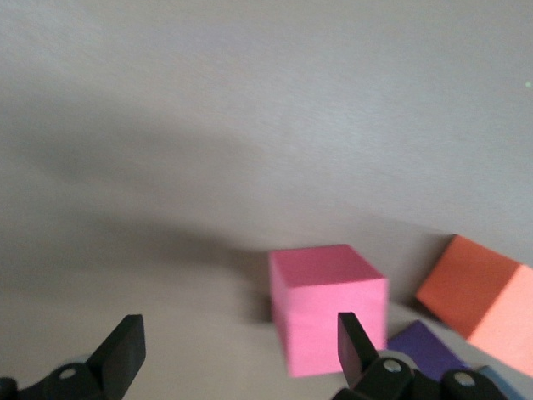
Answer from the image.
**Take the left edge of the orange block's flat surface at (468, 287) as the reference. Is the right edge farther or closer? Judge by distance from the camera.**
Closer

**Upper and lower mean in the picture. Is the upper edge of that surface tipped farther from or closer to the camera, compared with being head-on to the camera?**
Farther

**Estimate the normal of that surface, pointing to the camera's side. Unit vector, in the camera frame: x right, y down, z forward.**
x=-0.84, y=-0.44, z=-0.31

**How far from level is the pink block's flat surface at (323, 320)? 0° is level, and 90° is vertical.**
2°

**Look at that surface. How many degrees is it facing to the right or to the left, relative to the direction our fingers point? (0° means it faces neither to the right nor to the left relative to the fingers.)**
5° right

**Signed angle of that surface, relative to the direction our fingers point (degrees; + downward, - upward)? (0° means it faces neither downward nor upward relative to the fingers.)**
3

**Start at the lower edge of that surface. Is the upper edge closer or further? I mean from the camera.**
Closer

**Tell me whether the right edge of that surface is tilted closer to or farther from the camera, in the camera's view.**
Farther

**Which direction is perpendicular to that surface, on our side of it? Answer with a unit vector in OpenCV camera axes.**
x=0.11, y=0.17, z=-0.98

